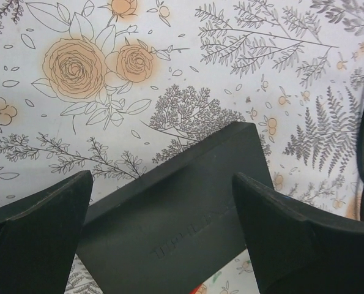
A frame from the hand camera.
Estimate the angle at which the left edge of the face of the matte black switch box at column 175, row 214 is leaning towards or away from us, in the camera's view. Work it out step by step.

Normal (right, down, forward): (0.41, 0.07, -0.91)
Result: 24 degrees towards us.

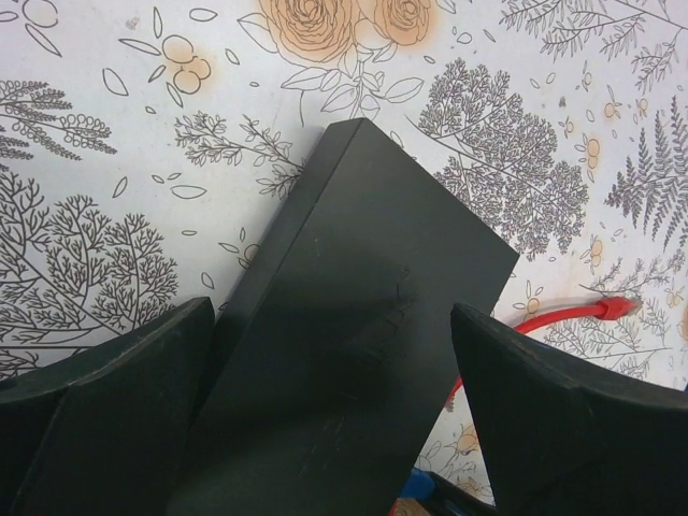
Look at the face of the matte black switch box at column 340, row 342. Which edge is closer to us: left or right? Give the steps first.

Normal (right, down, forward): (0.48, 0.16, -0.86)
Result: The left edge.

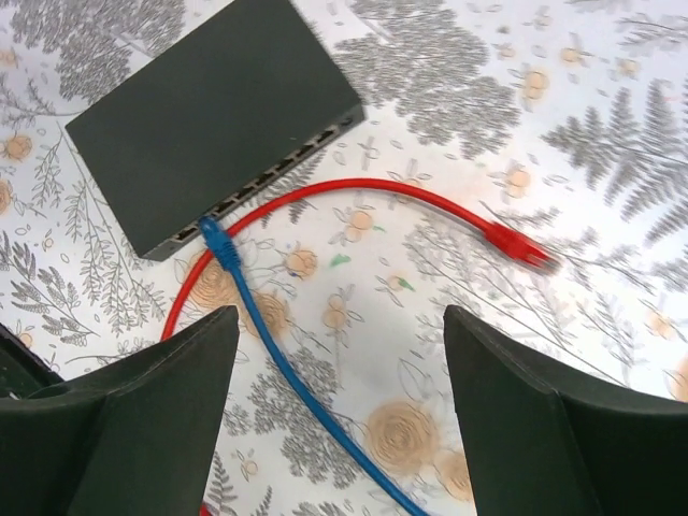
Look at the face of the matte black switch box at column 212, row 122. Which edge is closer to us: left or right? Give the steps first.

Normal (right, down, forward): (-0.13, -0.09, -0.99)
Result: The right edge.

